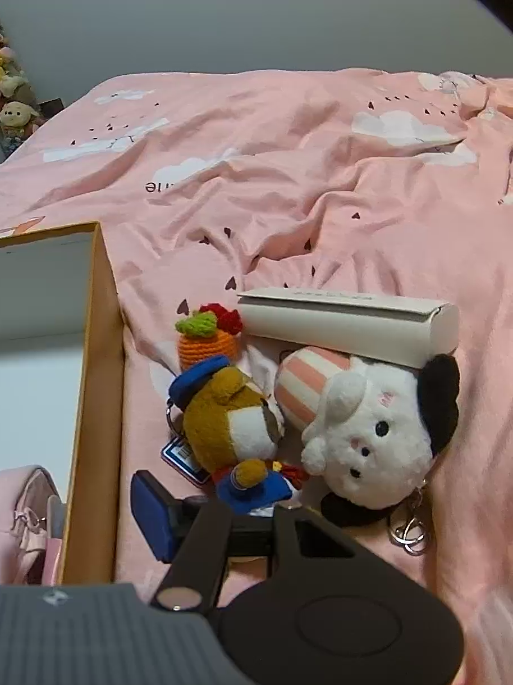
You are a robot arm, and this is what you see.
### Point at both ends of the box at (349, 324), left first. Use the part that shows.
(238, 306) and (457, 348)

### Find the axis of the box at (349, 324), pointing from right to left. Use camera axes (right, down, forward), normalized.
x=-0.70, y=-0.16, z=0.70

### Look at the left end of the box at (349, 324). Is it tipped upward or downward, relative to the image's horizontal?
Upward

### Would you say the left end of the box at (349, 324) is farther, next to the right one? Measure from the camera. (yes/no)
Yes

